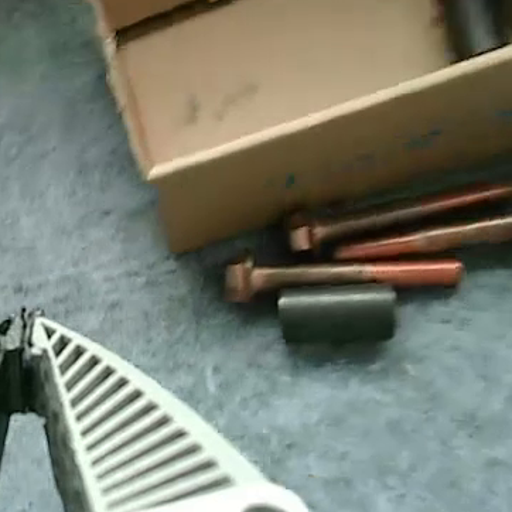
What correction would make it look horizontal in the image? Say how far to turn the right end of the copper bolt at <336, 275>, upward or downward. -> Turn it 2° downward
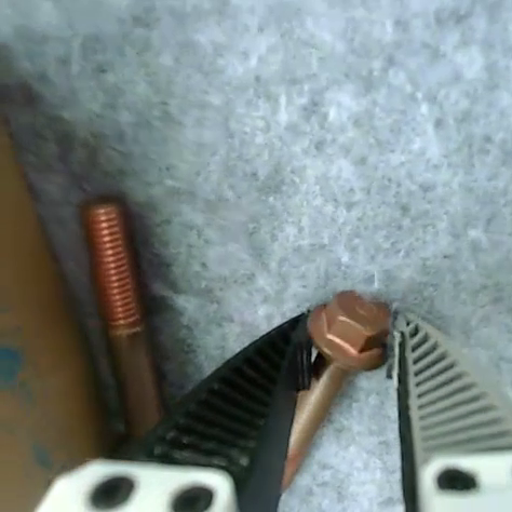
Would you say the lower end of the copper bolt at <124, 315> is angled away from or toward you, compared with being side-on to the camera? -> Away from me
